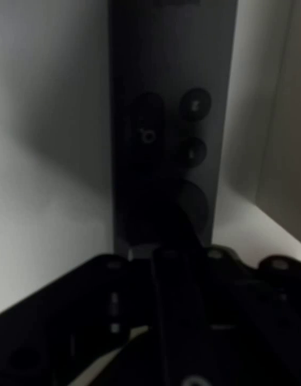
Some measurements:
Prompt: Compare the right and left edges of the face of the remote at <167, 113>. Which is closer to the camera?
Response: left

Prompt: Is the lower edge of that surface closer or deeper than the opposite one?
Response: deeper

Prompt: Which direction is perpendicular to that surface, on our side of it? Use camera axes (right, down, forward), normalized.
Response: x=0.31, y=0.39, z=-0.87

